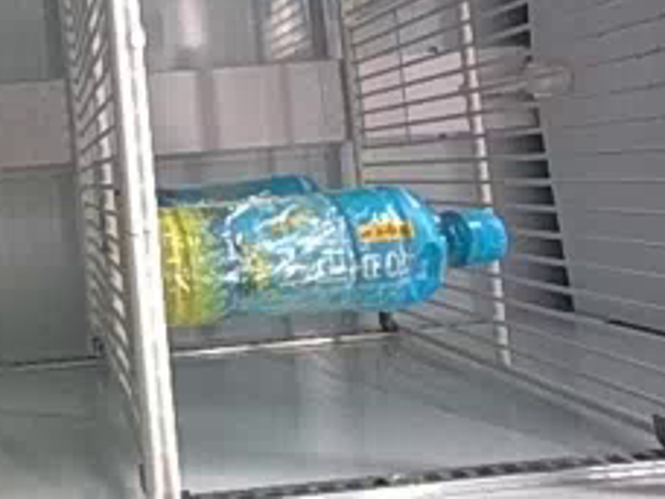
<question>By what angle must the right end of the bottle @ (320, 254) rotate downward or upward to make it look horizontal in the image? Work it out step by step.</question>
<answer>Ends: right (507, 239); left (162, 267)
Result: Turn it 5 degrees downward.</answer>
